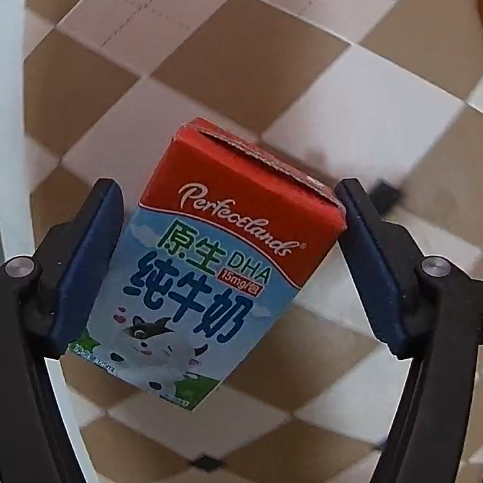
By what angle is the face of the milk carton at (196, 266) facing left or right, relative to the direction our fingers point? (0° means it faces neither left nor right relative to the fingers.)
left by 3°
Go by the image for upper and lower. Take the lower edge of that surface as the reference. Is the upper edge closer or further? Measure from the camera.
closer
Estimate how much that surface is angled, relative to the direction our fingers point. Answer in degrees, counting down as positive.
-11
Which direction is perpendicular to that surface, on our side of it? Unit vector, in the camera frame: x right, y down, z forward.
[-0.01, 0.44, -0.90]
